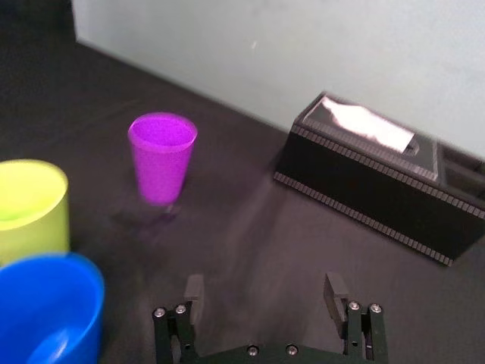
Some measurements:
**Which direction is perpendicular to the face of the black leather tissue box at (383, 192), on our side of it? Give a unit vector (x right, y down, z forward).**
(-0.46, 0.50, -0.73)

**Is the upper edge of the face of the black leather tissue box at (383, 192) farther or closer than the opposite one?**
closer

